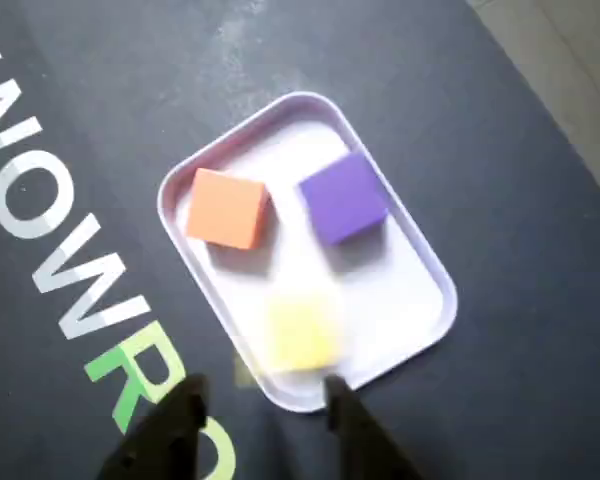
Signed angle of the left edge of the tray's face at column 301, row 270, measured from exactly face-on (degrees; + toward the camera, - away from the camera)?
-1

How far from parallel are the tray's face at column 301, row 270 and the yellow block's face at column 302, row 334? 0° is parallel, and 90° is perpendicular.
0°

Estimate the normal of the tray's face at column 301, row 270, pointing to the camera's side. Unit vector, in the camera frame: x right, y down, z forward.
x=-0.02, y=-0.01, z=-1.00

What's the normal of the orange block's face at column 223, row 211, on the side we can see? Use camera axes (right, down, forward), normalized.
x=0.01, y=-0.01, z=-1.00

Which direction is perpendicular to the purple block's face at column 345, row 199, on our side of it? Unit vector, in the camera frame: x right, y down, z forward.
x=-0.08, y=-0.02, z=-1.00

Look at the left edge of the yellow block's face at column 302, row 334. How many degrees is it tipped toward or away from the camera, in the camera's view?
1° away from the camera

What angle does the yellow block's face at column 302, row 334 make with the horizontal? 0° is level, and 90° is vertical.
1°

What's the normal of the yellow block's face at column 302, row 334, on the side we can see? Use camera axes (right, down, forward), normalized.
x=-0.02, y=0.00, z=-1.00

